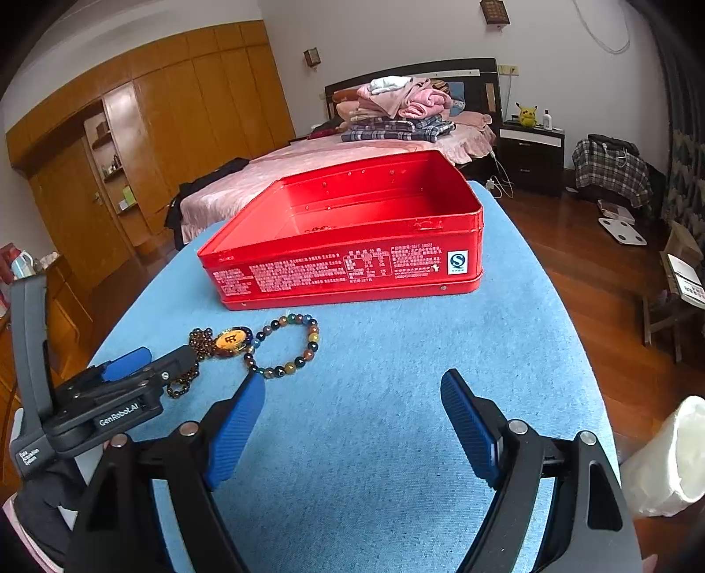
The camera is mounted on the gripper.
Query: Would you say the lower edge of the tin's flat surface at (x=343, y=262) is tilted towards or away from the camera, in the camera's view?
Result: Away
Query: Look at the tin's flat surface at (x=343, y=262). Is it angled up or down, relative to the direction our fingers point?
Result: Down
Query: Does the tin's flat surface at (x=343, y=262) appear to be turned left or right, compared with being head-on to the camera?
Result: Left
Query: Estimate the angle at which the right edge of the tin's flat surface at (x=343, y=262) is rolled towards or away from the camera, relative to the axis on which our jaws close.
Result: Towards by 8 degrees
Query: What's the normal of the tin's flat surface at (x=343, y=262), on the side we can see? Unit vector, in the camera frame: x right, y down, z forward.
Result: [-0.14, 0.62, -0.77]
